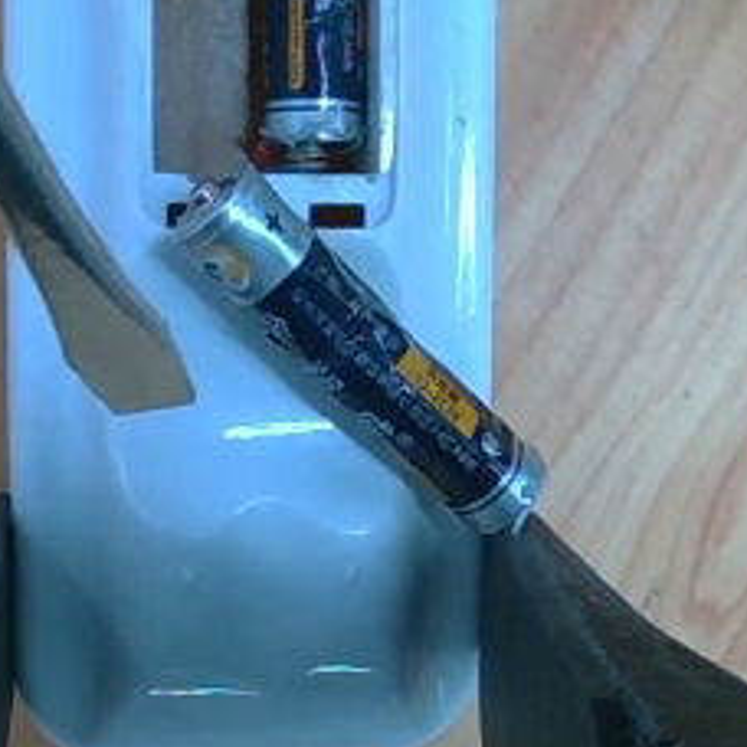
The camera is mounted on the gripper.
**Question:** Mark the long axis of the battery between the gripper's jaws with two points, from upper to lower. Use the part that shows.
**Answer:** x=195, y=188 and x=524, y=520

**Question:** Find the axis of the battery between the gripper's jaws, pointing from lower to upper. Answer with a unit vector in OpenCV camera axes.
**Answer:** [-0.67, -0.68, -0.29]

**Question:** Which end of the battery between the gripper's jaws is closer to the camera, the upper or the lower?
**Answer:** upper

